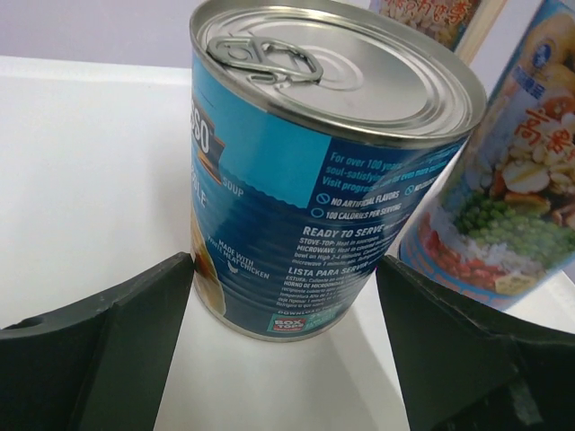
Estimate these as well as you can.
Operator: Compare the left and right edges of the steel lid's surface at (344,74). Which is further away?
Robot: right
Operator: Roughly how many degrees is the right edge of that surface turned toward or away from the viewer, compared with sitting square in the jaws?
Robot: away by 13°
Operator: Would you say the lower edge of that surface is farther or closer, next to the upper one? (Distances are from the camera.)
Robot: closer
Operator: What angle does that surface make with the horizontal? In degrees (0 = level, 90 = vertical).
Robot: 3°
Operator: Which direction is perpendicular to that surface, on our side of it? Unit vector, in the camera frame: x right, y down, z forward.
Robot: (0.22, -0.66, -0.72)
